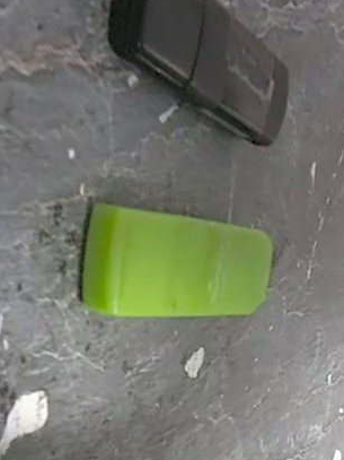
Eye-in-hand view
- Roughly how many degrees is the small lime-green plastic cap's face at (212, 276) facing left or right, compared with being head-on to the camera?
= right by 59°
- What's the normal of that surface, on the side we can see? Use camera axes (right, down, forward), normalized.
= x=0.81, y=0.13, z=-0.56
